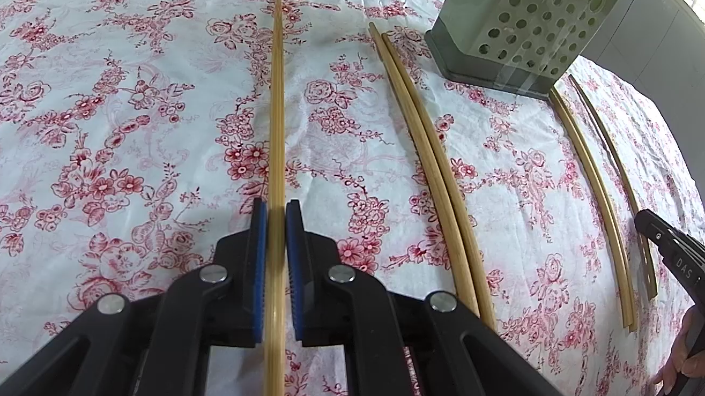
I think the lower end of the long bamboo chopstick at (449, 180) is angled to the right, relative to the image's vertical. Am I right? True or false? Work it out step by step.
Ends: lower (490, 332); upper (384, 34)
Result: True
